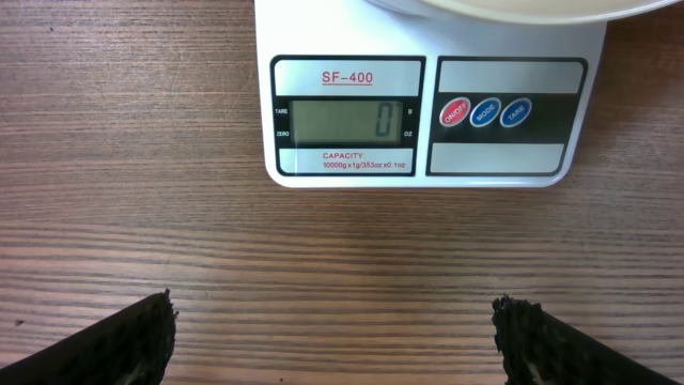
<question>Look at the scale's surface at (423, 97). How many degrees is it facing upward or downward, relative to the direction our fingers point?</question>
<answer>upward by 5 degrees</answer>
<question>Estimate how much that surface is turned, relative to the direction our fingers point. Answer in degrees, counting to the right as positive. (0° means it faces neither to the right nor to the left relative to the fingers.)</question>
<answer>2</answer>
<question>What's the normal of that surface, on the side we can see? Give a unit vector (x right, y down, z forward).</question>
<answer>x=0.03, y=0.36, z=-0.93</answer>
